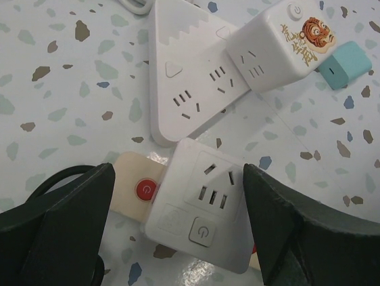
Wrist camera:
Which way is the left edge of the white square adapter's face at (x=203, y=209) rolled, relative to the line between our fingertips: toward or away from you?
Toward me
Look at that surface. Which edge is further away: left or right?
The right edge
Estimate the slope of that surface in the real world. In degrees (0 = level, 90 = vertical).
4°
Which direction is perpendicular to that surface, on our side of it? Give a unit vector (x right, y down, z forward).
x=0.19, y=-0.19, z=-0.96
